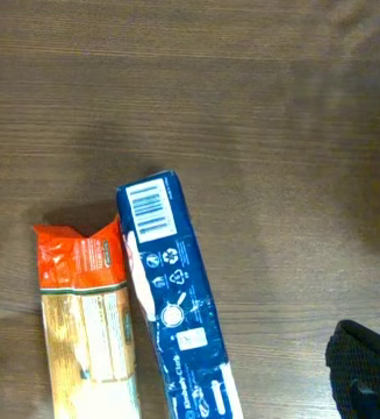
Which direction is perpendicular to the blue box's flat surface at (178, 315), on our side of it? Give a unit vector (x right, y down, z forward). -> (0.03, -0.03, -1.00)
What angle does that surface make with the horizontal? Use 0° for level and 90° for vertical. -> 3°
